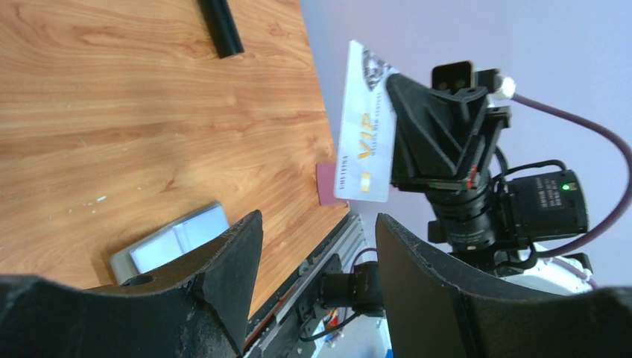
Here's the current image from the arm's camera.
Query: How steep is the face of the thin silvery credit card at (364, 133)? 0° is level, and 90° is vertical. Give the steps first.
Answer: Normal (right, down, forward): x=0.71, y=0.06, z=-0.71
Up: x=0.89, y=-0.16, z=-0.43
Result: 23°.
